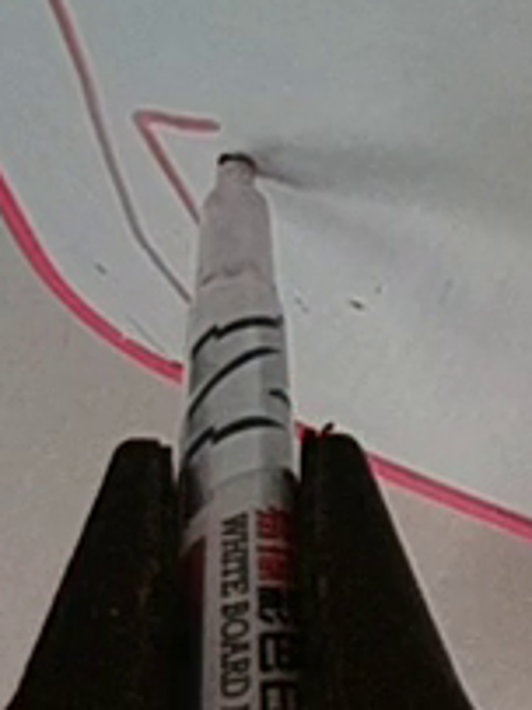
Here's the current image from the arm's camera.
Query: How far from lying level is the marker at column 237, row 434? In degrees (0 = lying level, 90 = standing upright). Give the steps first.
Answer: Ends: upper column 231, row 159; lower column 244, row 709
Axis, lower to upper (right, down, forward): (-0.04, -0.59, 0.81)
Up: (-0.40, -0.12, -0.91)
Result: 41 deg
